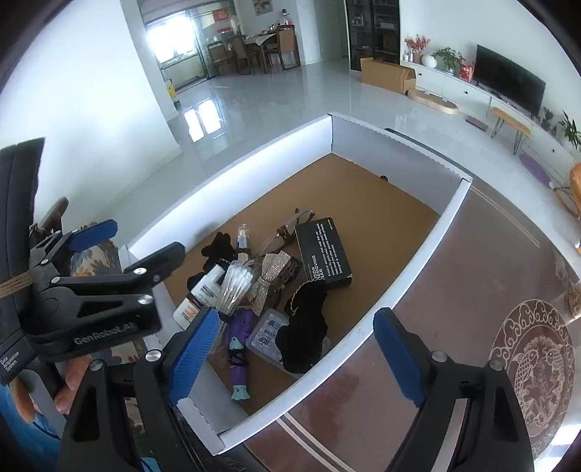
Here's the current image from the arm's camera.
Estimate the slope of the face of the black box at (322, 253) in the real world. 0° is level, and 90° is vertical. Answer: 1°
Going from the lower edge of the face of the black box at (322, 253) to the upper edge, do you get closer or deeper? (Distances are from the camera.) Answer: deeper
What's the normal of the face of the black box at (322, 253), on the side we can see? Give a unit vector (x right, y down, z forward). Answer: [-0.14, -0.56, -0.82]
